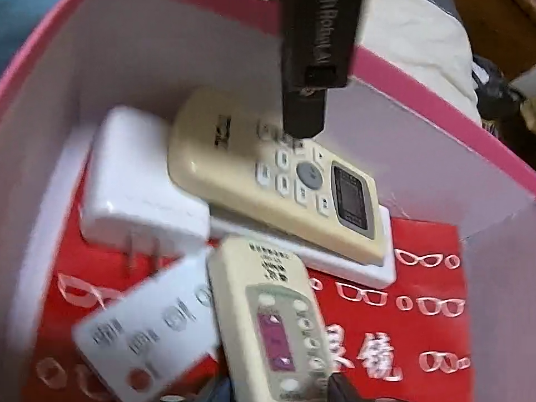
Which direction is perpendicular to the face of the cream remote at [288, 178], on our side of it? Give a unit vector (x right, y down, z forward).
[0.58, -0.37, -0.72]
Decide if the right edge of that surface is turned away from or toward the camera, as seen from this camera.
away
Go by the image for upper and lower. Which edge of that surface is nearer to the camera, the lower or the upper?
lower
